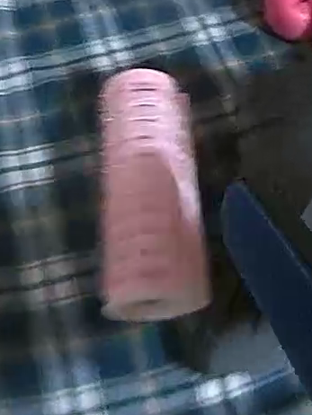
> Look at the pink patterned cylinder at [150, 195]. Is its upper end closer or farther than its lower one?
farther
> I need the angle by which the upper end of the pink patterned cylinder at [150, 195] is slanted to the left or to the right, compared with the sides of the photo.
2 deg to the left
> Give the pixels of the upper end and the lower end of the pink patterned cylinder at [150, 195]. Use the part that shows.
[142, 68] and [153, 321]
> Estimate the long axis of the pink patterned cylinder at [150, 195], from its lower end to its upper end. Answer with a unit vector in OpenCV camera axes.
x=-0.06, y=-0.90, z=0.42
